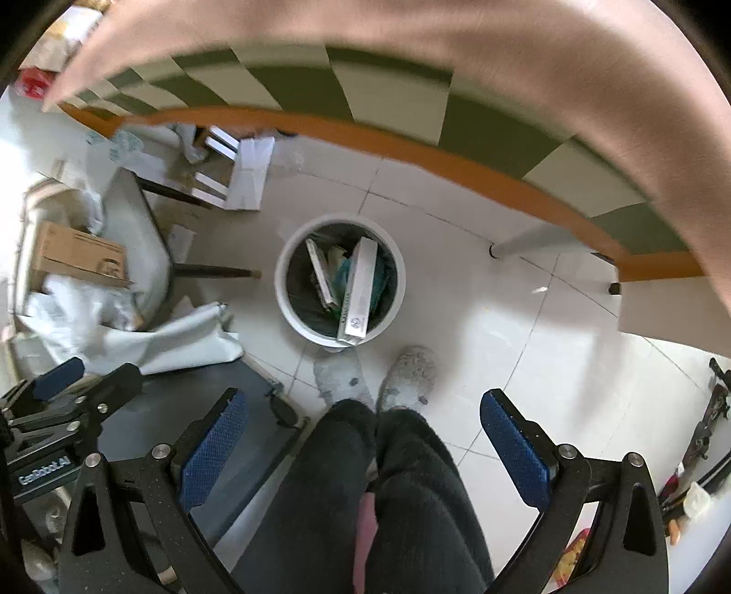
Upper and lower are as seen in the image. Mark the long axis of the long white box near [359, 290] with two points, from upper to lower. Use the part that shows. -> [367, 237] and [351, 344]
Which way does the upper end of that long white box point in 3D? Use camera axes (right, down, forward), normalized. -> (0.12, -0.90, 0.41)
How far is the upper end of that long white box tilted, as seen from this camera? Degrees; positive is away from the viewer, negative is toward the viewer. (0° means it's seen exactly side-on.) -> 26
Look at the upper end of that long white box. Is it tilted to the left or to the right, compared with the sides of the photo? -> Right
